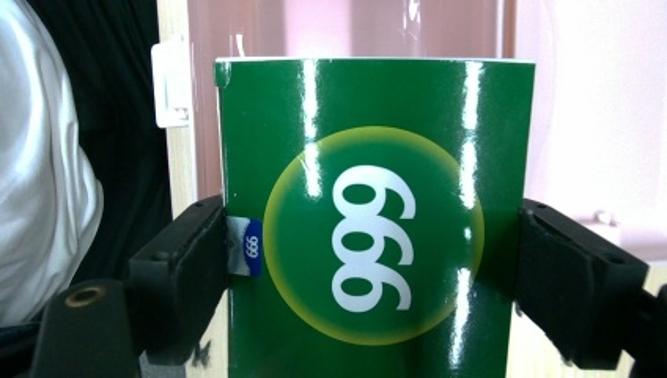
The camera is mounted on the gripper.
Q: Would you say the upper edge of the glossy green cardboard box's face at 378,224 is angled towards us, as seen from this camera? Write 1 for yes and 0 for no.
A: 1
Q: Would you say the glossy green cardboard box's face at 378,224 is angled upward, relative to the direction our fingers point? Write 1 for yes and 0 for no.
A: 1
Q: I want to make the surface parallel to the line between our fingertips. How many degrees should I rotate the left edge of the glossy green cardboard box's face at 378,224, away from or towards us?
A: turn it towards us by 2 deg
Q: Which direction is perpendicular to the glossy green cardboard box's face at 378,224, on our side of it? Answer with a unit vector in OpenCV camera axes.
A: (-0.03, 0.16, -0.99)
